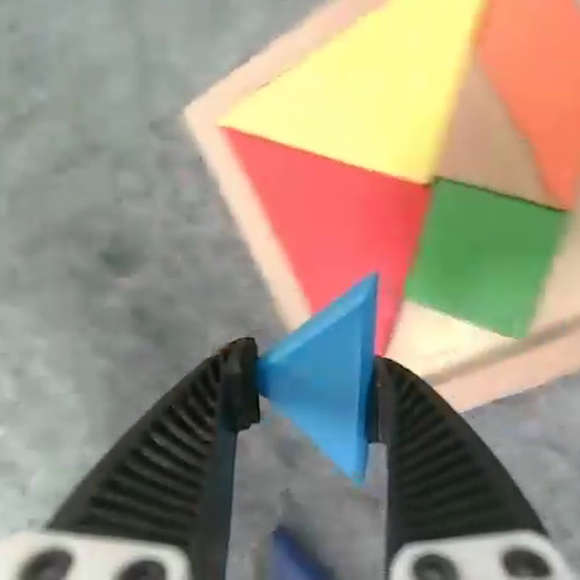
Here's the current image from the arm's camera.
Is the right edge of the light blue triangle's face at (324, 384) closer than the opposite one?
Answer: yes
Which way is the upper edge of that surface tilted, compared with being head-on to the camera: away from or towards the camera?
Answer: towards the camera
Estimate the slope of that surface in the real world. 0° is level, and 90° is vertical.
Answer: 21°
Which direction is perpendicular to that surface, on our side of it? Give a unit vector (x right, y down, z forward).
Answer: [-0.24, 0.38, -0.89]
